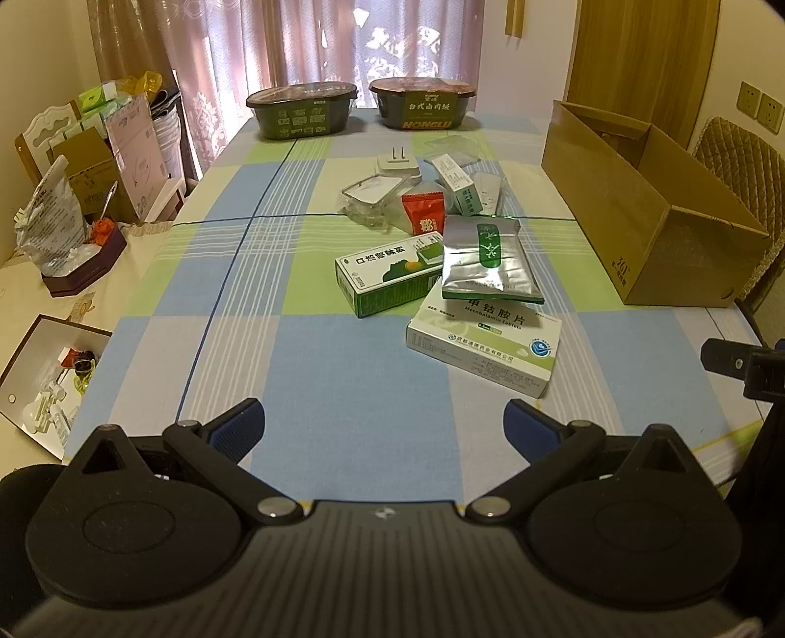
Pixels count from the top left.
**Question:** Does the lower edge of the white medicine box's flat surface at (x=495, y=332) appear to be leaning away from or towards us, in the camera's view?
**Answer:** Towards

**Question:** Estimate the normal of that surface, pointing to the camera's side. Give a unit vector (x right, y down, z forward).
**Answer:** x=0.01, y=-0.67, z=-0.75

